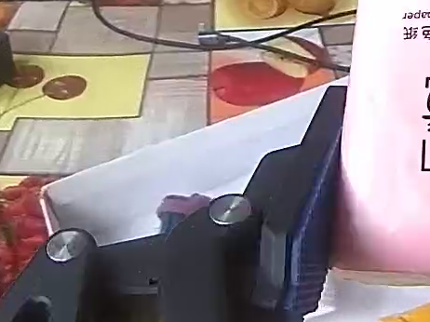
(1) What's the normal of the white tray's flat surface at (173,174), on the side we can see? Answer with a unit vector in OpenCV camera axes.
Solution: (0.42, 0.37, -0.83)
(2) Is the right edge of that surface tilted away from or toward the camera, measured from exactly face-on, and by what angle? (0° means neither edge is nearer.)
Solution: Away by 23°.
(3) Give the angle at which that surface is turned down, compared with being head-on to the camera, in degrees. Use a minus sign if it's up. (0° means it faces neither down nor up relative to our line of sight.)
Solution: 25
